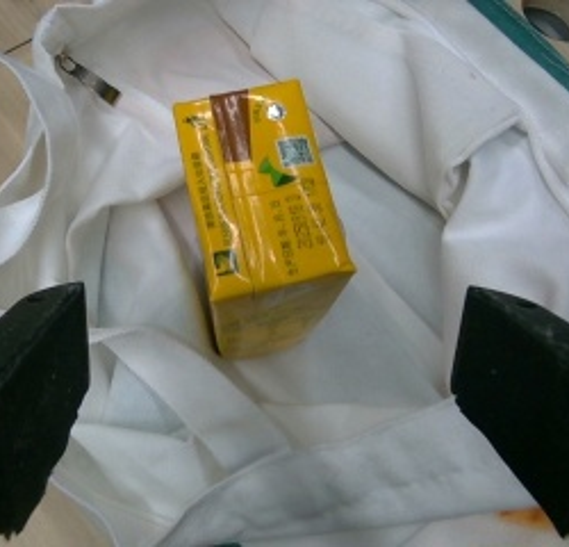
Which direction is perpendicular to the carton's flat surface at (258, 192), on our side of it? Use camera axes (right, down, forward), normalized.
x=0.09, y=-0.30, z=-0.95
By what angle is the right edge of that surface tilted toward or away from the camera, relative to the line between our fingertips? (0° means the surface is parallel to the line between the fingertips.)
Toward by 2°
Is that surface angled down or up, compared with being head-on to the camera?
Up
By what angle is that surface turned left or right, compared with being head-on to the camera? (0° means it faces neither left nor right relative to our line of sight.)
Right by 3°
